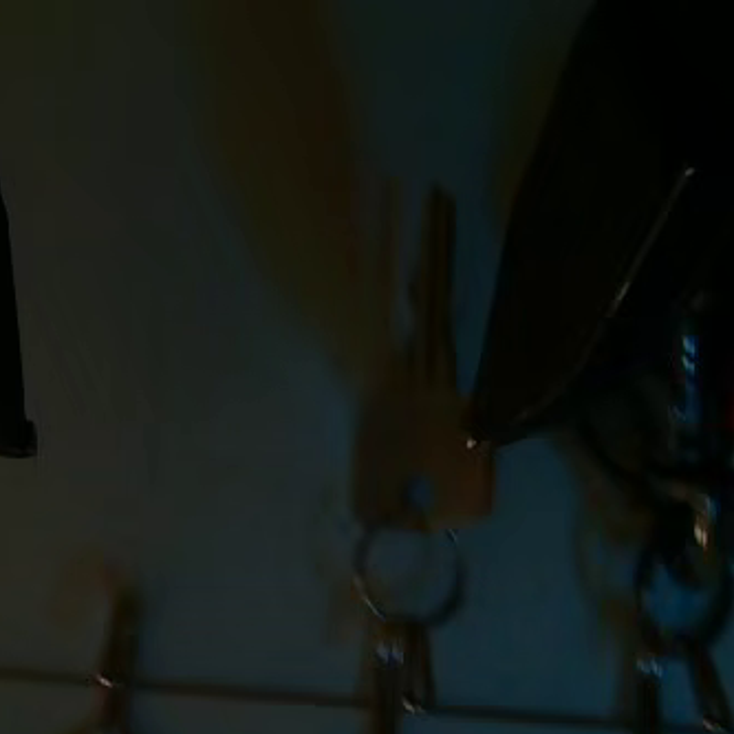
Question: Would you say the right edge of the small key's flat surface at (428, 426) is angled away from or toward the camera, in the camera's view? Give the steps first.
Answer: Normal (right, down, forward): [0.19, -0.14, -0.97]
Result: Away from the camera

